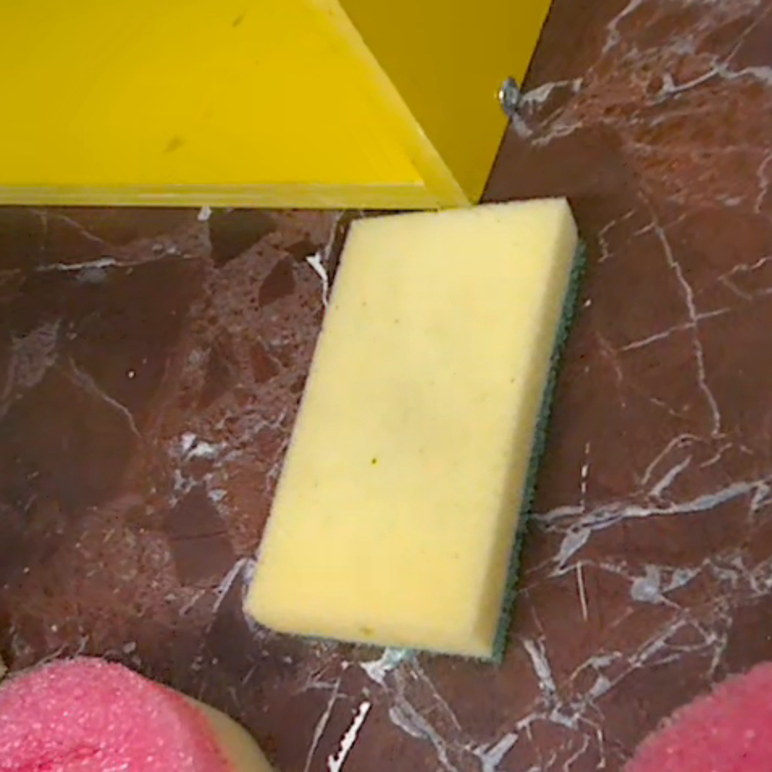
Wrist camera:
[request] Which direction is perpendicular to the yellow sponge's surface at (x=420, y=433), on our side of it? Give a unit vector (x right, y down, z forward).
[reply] x=-0.48, y=-0.47, z=-0.74
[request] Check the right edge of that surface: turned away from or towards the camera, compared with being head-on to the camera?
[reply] Towards.
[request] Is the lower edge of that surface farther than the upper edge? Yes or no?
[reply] No.
